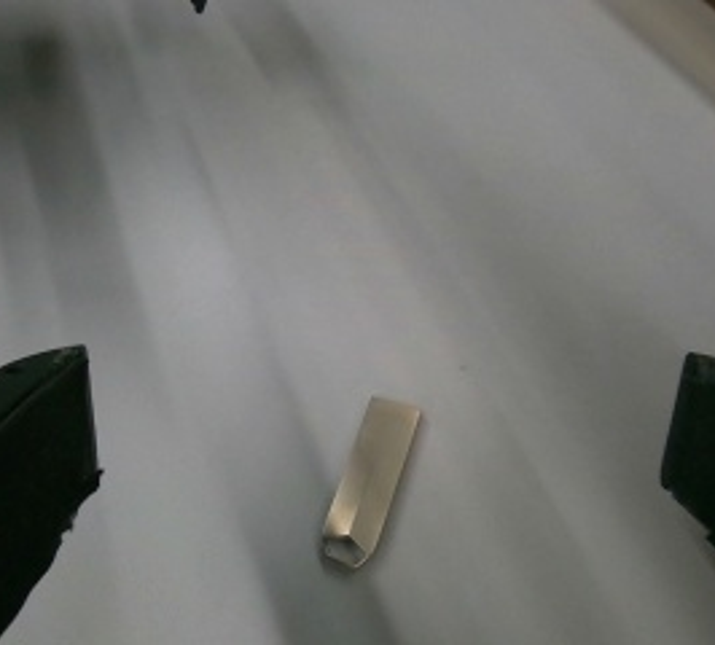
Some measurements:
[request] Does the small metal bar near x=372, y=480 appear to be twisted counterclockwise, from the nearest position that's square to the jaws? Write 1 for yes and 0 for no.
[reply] 0
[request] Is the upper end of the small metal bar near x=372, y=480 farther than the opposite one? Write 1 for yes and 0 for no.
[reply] 1
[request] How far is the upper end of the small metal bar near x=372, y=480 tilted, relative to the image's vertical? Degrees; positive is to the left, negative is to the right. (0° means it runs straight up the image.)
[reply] -20
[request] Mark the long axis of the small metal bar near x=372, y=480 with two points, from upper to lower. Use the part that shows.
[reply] x=400, y=401 and x=342, y=564
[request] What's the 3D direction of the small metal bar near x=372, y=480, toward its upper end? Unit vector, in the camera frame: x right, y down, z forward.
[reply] (0.34, -0.83, 0.44)
